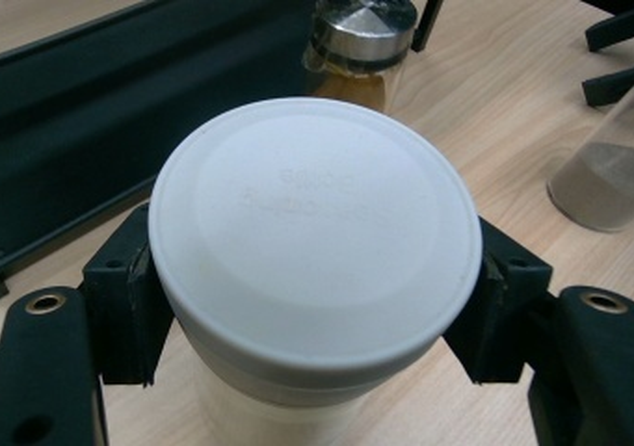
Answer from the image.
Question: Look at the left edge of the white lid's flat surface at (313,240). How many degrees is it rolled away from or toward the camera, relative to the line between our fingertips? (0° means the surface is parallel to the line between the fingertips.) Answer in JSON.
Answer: {"direction": "toward", "degrees": 2}

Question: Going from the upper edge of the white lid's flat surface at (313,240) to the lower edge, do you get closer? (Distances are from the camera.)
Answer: yes

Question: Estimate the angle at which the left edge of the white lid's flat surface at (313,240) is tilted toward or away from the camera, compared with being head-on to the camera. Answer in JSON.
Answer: {"direction": "toward", "degrees": 9}

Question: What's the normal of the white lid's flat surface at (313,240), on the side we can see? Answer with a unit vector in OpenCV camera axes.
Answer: x=0.14, y=-0.54, z=-0.83

